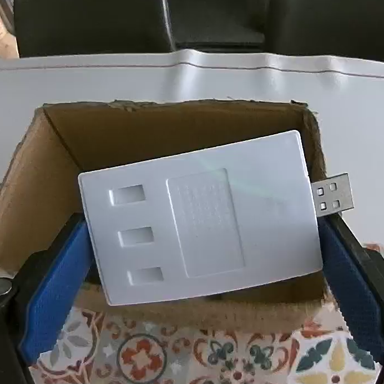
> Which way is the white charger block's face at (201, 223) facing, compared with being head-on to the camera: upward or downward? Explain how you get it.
Normal (right, down, forward): [-0.10, 0.08, -0.99]
Result: downward
